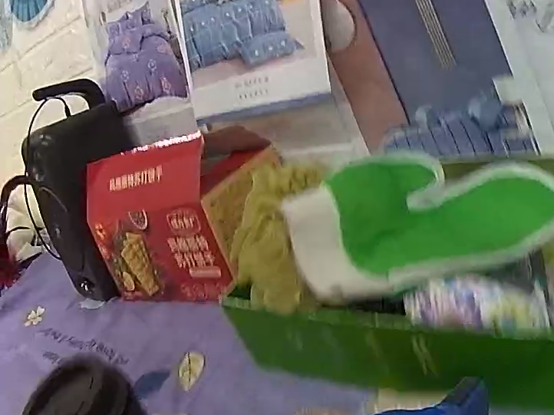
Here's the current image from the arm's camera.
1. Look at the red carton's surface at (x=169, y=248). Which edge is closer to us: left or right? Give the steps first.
Normal (right, down, forward): (-0.56, 0.45, -0.69)
Result: right
